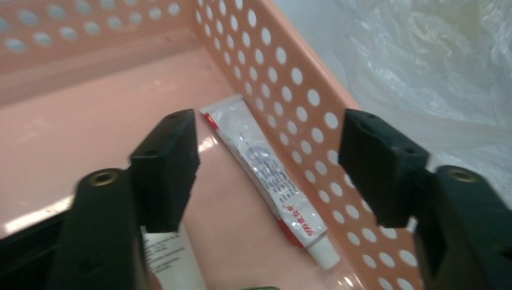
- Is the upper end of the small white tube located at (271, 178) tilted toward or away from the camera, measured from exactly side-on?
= Away.
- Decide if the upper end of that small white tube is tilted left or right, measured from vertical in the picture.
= Left.
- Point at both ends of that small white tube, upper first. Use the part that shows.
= (216, 99) and (332, 266)
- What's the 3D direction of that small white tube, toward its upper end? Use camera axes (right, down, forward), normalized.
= x=-0.55, y=-0.77, z=0.32
